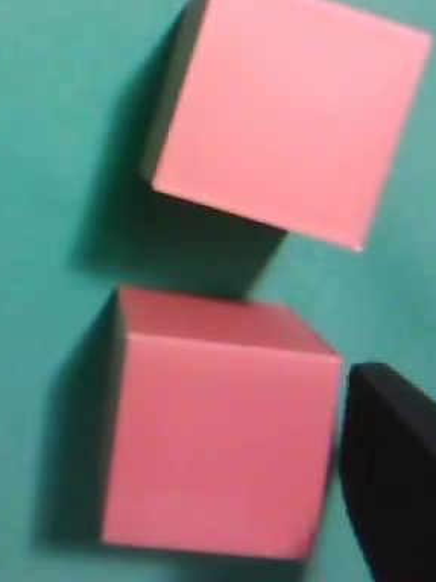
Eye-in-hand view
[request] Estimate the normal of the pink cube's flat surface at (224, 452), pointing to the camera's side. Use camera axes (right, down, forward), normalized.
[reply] (0.17, 0.23, -0.96)
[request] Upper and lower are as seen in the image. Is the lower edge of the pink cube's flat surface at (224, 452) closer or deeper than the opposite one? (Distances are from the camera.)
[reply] Deeper.
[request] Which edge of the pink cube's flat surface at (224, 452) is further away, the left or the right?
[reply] The right edge.
